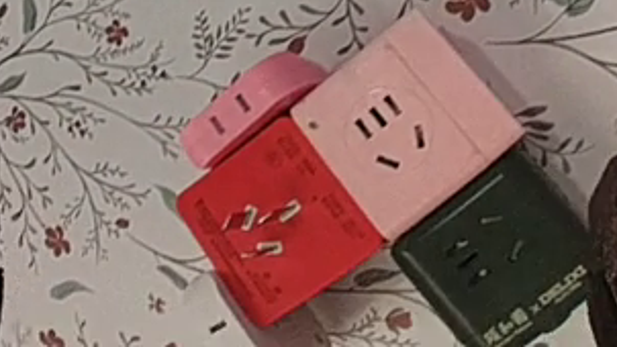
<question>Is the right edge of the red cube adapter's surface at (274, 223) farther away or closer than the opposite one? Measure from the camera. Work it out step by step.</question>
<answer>Normal (right, down, forward): [-0.33, 0.06, -0.94]
Result: Closer.</answer>
